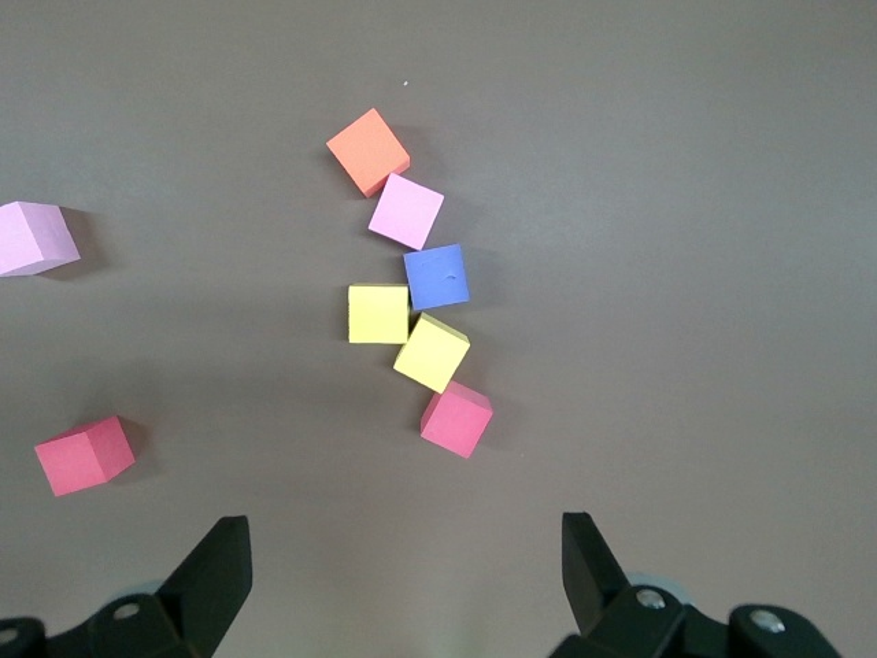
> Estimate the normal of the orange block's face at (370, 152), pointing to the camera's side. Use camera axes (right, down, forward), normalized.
[-0.03, 0.21, -0.98]
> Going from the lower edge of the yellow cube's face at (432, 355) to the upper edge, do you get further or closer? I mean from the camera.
Closer
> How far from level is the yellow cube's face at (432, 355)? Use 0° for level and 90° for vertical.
2°
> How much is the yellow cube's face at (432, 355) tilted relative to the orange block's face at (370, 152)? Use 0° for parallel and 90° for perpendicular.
3°
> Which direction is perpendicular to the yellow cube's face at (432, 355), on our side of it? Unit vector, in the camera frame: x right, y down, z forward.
[-0.04, 0.16, -0.99]
